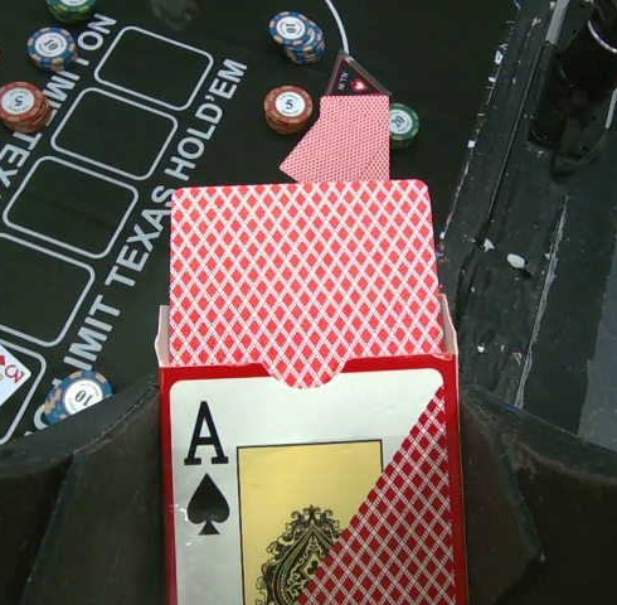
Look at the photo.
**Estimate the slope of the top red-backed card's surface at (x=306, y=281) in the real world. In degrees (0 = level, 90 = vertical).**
5 degrees

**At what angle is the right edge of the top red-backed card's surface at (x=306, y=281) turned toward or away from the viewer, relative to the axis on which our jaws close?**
0 degrees

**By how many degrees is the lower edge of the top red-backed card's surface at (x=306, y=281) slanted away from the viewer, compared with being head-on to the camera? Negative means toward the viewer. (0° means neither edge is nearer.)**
-20

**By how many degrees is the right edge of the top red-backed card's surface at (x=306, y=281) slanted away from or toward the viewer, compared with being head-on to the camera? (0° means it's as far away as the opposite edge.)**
1 degree toward

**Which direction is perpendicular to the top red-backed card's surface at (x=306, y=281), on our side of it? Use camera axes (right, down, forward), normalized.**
[-0.01, -0.30, -0.95]

